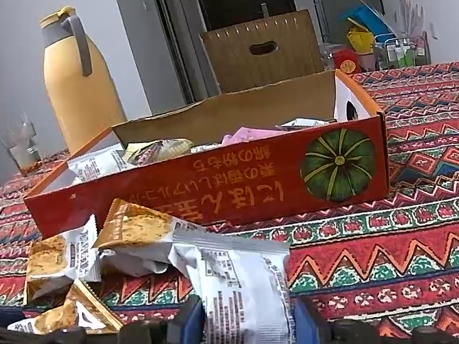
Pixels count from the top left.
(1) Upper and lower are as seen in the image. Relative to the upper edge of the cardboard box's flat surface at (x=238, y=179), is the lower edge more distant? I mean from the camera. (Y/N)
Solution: Y
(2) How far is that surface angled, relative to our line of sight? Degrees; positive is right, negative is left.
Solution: -5
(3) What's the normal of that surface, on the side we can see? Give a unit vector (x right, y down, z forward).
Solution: [-0.10, 0.45, -0.89]
